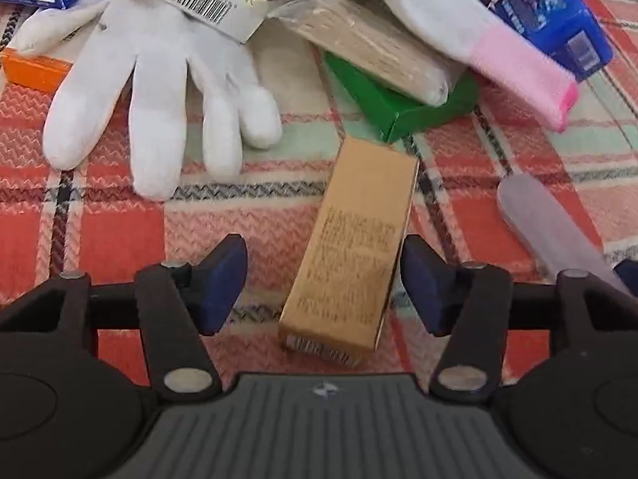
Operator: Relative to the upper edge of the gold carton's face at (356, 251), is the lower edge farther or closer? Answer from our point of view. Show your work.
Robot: Normal (right, down, forward): (0.11, -0.45, -0.89)
Result: Closer.
